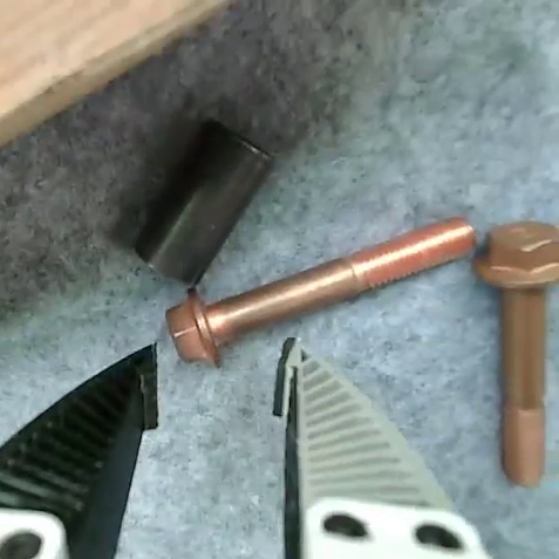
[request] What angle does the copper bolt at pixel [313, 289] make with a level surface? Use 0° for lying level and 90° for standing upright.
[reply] 4°
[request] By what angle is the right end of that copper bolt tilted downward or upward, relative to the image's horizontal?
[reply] upward by 21°
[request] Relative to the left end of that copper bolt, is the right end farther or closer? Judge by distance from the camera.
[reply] farther
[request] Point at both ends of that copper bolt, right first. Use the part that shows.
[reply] [473, 229] and [173, 341]
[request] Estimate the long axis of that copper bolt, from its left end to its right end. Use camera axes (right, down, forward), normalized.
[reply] [0.93, -0.36, 0.10]
